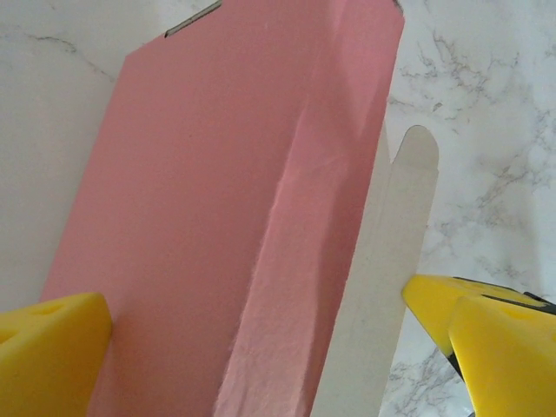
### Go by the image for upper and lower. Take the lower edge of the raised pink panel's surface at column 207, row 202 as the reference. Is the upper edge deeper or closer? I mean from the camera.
deeper

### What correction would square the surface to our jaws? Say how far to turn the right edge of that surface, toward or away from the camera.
turn it 40° away from the camera

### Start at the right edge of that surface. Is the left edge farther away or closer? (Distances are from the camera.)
farther away

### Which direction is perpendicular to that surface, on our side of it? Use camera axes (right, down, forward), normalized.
x=-0.64, y=-0.28, z=-0.71

